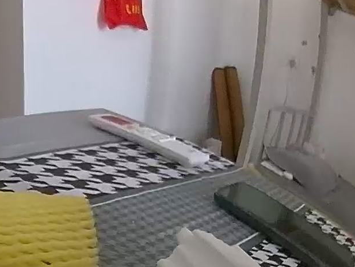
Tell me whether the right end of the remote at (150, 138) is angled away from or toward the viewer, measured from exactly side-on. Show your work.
Ends: right (208, 166); left (90, 114)
Axis, left to right (right, down, forward): x=0.79, y=0.30, z=-0.54
Result: Toward.

